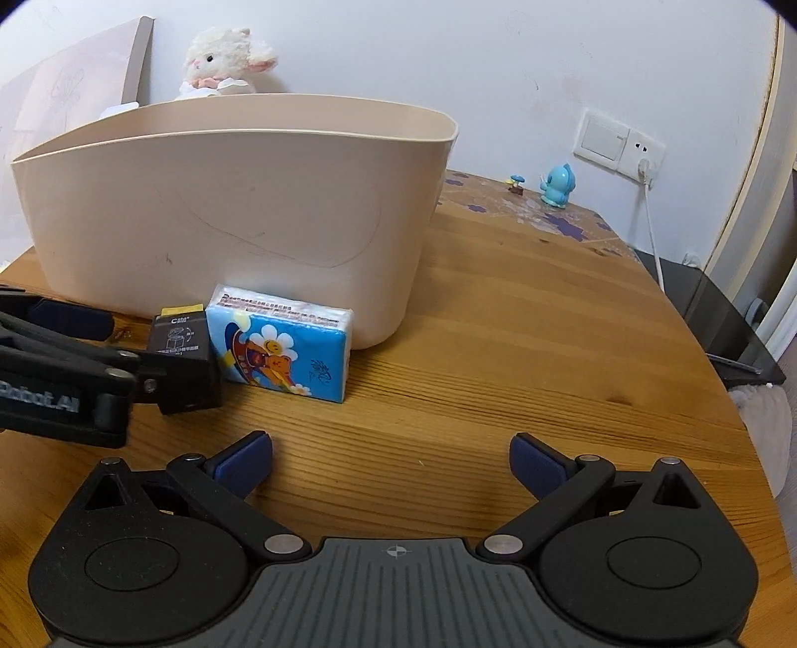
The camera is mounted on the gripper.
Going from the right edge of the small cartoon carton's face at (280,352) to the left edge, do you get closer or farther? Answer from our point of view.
farther

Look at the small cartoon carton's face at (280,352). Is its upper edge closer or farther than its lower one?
closer

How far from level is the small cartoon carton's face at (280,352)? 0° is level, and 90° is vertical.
89 deg

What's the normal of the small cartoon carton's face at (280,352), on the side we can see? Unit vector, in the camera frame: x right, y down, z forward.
(-0.07, 0.59, -0.80)

